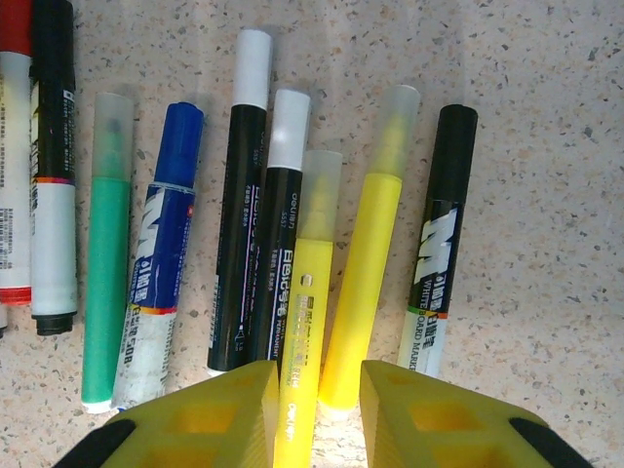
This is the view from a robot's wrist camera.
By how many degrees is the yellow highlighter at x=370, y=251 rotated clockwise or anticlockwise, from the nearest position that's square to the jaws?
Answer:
14 deg clockwise
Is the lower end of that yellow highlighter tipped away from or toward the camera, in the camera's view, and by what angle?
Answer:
1 deg away
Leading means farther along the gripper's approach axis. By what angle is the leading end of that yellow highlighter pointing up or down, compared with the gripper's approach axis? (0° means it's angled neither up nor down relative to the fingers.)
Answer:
64 deg up
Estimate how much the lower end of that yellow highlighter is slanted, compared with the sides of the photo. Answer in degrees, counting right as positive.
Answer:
-12
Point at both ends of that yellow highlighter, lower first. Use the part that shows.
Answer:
x=333, y=418 and x=405, y=85
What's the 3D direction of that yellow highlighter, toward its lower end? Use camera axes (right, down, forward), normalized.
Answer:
(-0.21, 0.98, 0.00)
